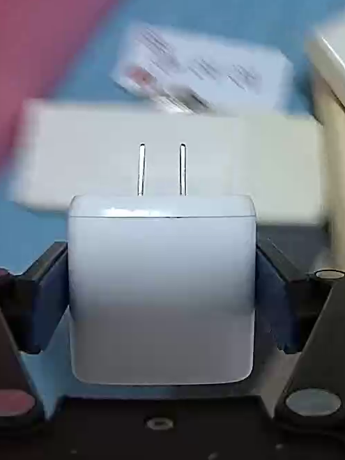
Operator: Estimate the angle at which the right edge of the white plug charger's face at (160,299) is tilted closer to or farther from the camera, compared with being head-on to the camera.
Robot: 1 deg farther
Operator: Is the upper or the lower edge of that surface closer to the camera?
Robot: upper
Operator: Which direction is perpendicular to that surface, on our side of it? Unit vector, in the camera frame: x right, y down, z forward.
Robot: [0.04, 0.17, -0.99]
